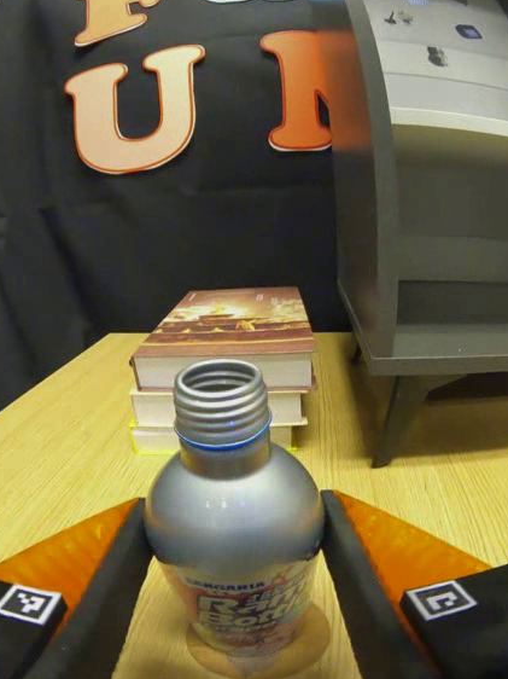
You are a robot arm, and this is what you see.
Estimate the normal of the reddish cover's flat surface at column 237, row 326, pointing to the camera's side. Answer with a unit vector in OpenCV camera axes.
x=-0.04, y=-0.91, z=-0.41
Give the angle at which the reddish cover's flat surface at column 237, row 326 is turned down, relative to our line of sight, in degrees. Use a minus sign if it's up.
-68
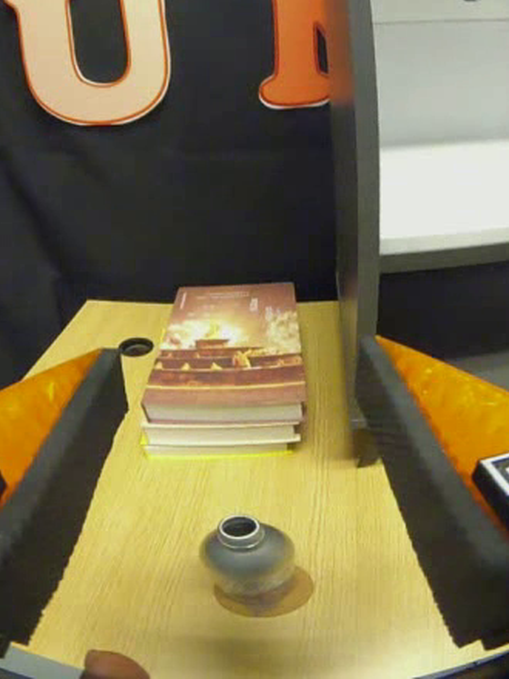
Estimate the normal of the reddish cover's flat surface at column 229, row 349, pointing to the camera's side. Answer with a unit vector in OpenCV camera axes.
x=-0.07, y=-0.74, z=-0.67
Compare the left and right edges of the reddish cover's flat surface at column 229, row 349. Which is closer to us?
Right.
